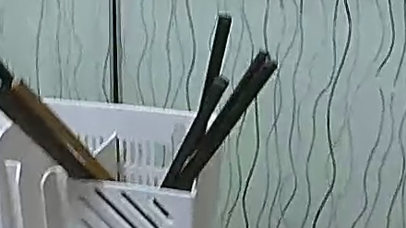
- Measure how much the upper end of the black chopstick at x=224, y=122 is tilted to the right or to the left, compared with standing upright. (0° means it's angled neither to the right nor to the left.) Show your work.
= Ends: upper x=270, y=54; lower x=178, y=190
Axis, lower to upper (right, down, forward): [0.45, -0.71, -0.55]
Up: [0.05, -0.95, -0.32]
Result: to the right by 26°
